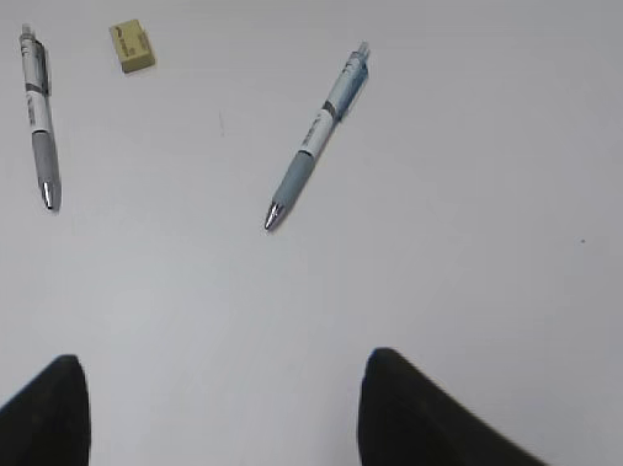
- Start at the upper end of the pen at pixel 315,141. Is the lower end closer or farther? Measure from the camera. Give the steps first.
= Ends: lower 267,230; upper 369,44
Axis, upper to lower (right, down, forward): [-0.42, 0.81, -0.41]
Result: closer
